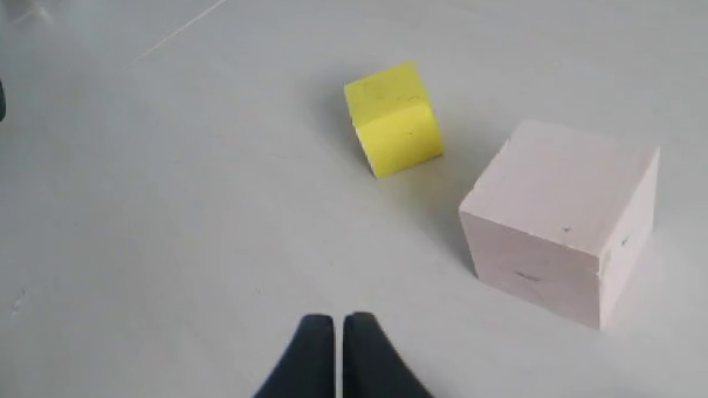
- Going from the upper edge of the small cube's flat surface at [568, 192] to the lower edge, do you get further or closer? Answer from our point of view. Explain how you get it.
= Normal (right, down, forward): (-0.32, -0.63, -0.71)
Result: closer
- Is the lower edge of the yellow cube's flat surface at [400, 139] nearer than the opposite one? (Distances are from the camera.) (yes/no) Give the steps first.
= Normal (right, down, forward): (0.15, 0.70, -0.70)
Result: no
